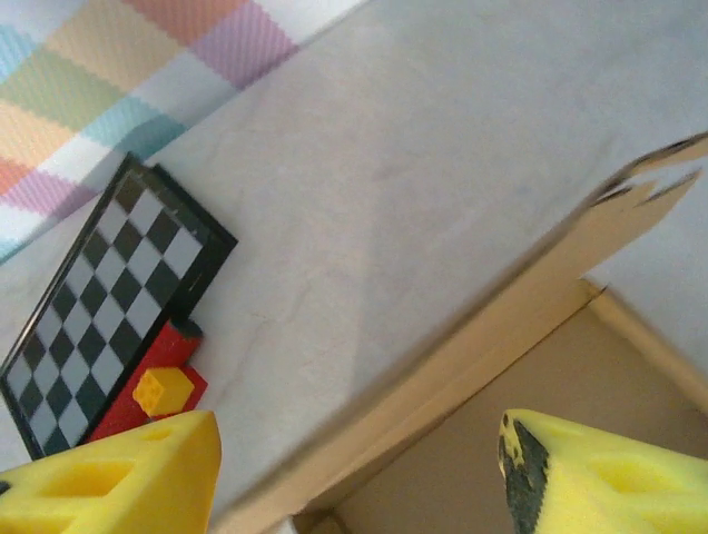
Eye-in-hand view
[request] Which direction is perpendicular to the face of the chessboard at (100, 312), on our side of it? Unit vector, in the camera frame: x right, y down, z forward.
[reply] [-0.43, -0.15, -0.89]
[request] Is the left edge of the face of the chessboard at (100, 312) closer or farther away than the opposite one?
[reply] farther away
